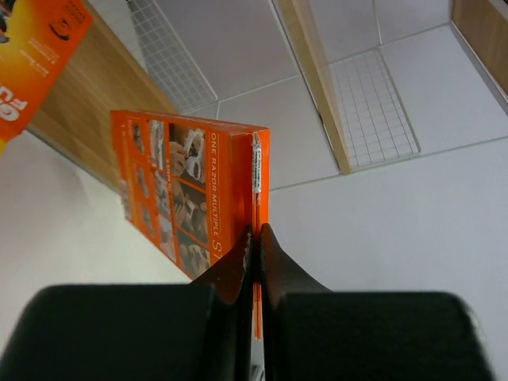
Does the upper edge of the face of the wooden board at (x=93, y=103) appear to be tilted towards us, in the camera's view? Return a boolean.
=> false
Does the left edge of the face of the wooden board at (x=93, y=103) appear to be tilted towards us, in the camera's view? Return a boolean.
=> true
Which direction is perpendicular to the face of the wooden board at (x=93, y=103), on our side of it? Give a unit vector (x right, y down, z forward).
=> [0.92, -0.21, -0.34]
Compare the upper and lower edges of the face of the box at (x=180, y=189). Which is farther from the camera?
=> lower
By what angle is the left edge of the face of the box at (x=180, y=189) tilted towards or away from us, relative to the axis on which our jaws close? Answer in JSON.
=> {"direction": "away", "degrees": 46}
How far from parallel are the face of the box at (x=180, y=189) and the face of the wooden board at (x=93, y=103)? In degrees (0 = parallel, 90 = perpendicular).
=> 61°
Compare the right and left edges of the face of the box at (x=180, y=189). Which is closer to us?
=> right
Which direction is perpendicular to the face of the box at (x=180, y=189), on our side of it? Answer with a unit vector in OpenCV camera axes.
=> [-0.73, 0.21, -0.66]
